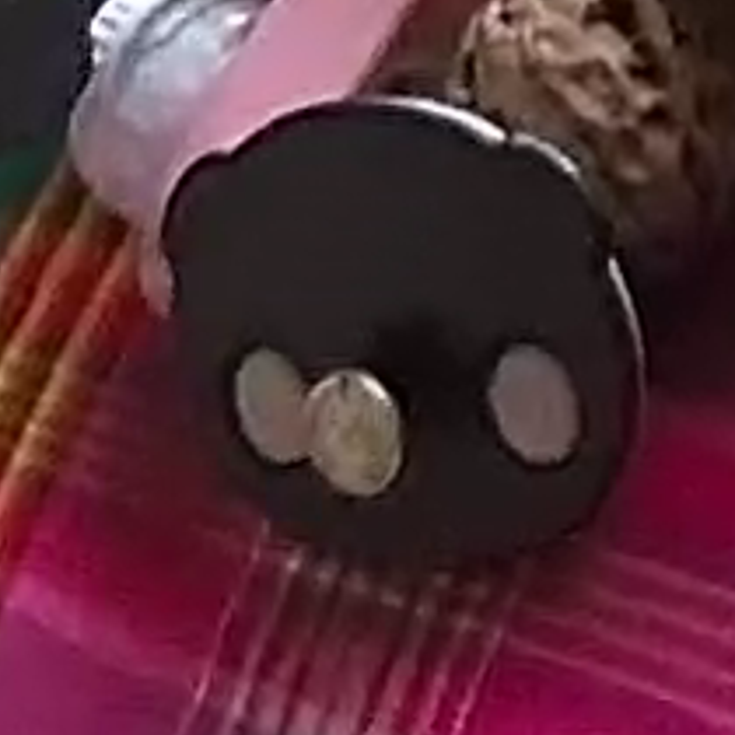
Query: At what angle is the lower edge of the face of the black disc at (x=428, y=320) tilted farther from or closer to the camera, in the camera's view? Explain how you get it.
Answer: Normal (right, down, forward): x=-0.40, y=0.31, z=-0.86
Result: 18° farther
